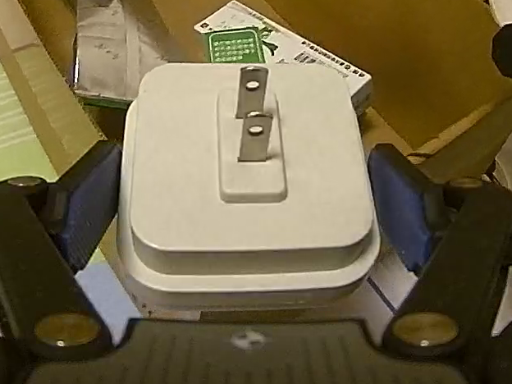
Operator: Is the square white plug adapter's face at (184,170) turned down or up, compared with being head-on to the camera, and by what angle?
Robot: 32 degrees up.
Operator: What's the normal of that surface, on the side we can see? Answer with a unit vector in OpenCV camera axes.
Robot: [0.06, -0.50, -0.87]
